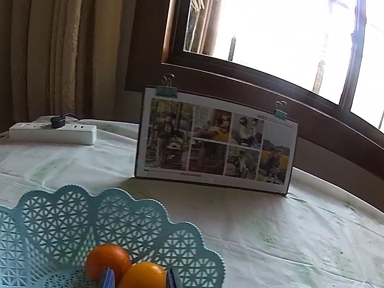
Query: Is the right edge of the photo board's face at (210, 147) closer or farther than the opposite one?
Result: farther
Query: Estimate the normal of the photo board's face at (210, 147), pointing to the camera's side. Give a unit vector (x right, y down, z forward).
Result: (0.29, 0.06, -0.95)
